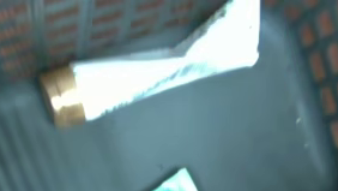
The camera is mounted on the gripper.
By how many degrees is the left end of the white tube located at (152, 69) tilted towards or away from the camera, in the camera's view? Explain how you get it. Ends: left (48, 105); right (265, 32)
Axis, right to left (right, down, forward): (-0.88, 0.29, -0.38)
Result: towards by 23°
